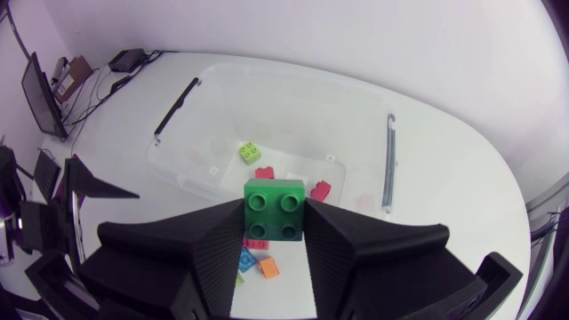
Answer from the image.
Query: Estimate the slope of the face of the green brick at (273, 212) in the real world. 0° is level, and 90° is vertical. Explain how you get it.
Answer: Normal (right, down, forward): x=0.02, y=0.11, z=-0.99
Up: x=-0.05, y=-0.47, z=-0.88
Result: 34°.
